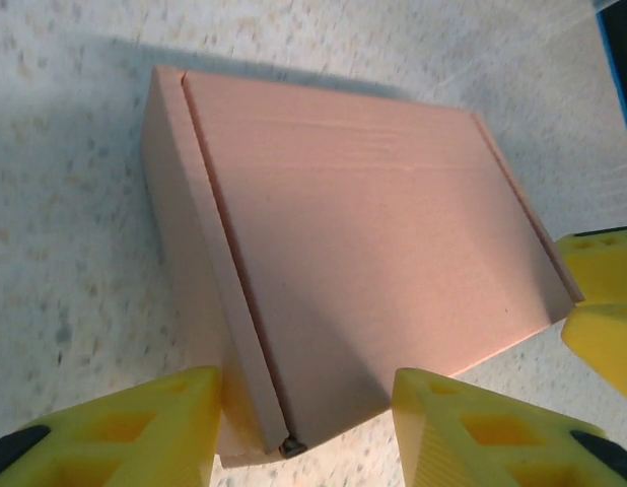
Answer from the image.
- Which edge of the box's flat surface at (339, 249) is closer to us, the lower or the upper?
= lower
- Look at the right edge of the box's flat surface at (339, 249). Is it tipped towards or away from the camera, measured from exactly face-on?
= away
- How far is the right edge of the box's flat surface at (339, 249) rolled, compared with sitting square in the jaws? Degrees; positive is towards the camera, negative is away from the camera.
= -30
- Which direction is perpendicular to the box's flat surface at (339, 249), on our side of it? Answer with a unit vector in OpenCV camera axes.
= (0.50, -0.40, -0.77)
